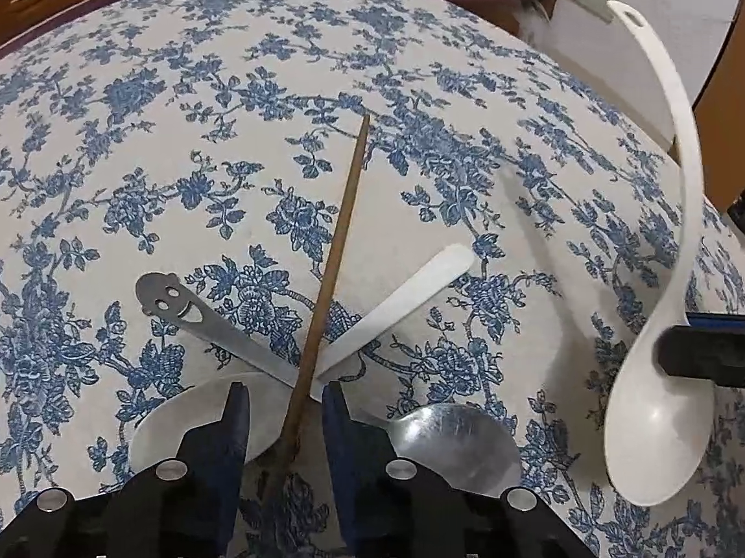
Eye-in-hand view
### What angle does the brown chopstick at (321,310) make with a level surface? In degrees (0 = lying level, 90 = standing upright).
1°

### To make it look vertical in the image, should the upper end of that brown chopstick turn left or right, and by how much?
turn it left by 14°

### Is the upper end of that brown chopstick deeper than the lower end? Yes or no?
yes

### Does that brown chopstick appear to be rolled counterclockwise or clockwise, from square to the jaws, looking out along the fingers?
clockwise

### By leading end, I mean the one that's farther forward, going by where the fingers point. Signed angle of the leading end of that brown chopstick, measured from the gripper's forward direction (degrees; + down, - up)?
-46

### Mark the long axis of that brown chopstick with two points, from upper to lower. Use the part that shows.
(368,114) and (268,504)

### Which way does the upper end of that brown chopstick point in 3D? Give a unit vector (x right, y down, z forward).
x=0.15, y=-0.83, z=0.54

